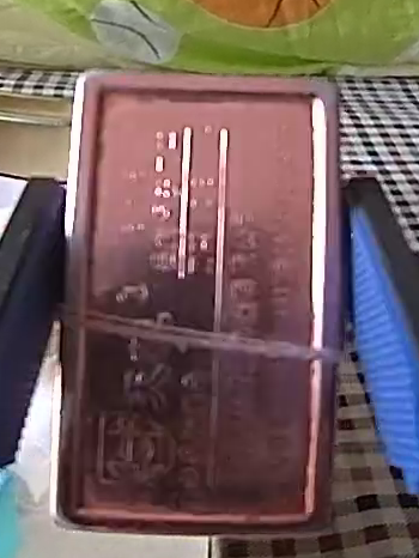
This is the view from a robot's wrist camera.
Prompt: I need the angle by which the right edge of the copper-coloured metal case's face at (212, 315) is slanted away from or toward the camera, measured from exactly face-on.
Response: Away by 2°

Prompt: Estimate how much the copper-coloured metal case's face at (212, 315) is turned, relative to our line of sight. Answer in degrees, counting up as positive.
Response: 4

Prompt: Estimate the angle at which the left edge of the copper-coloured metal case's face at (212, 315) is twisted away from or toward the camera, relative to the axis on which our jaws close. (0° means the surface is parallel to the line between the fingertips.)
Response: 0°

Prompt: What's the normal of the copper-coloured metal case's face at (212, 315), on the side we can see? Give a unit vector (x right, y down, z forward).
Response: x=0.03, y=-0.12, z=-0.99

